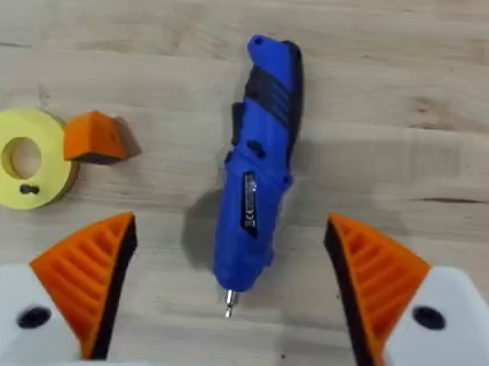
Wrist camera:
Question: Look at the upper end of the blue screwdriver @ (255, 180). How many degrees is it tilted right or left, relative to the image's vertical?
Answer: 10 degrees right.

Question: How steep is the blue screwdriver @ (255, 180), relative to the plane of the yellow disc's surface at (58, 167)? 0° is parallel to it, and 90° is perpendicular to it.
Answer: 2 degrees.

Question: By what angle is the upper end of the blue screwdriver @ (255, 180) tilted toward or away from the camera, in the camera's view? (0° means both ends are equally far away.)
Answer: 3 degrees away.

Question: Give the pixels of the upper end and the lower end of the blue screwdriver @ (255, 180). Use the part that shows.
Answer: (281, 38) and (230, 317)

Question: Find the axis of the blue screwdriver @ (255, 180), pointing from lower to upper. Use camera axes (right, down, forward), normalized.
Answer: [0.18, -0.98, 0.03]

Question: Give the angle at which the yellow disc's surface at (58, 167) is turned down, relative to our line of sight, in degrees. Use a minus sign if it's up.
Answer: -2

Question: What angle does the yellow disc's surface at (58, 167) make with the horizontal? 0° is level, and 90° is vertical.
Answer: 1 degree.

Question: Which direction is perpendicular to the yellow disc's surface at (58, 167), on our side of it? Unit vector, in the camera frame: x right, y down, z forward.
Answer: [-0.01, 0.00, -1.00]

